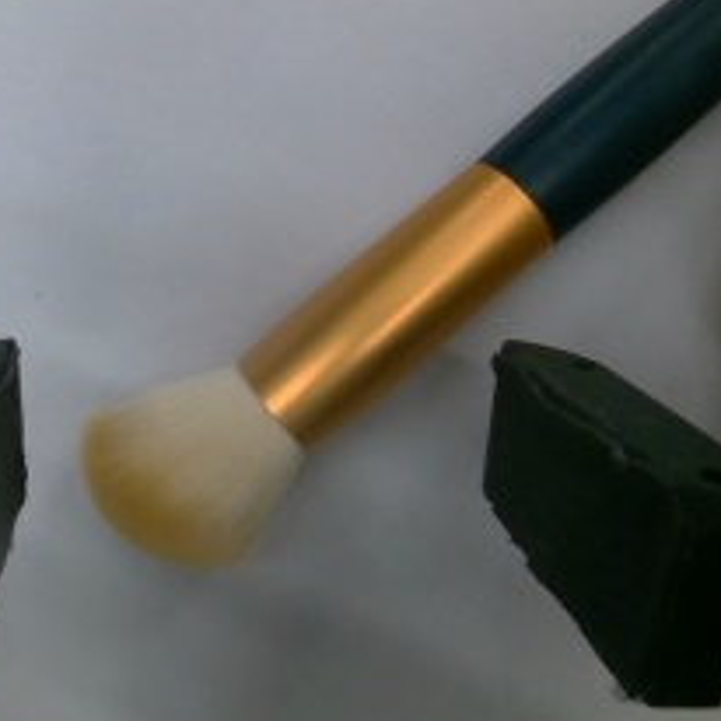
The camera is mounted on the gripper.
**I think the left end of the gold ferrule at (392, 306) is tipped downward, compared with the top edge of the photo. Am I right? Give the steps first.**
Ends: left (268, 408); right (527, 195)
Result: yes

